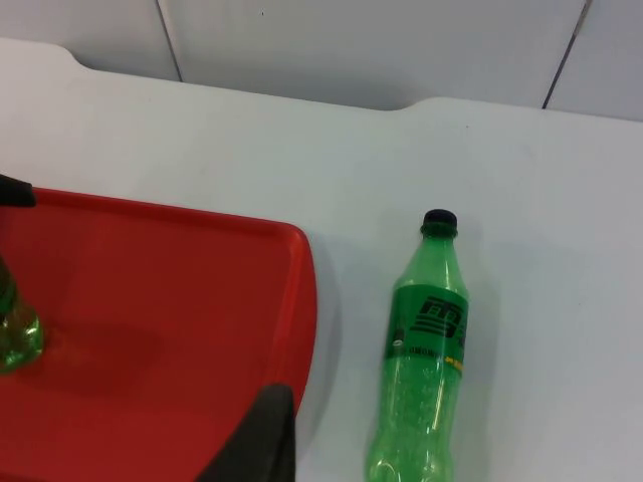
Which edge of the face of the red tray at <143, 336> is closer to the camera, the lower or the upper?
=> The lower edge
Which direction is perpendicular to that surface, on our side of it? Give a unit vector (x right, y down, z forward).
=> (-0.02, -0.50, -0.87)
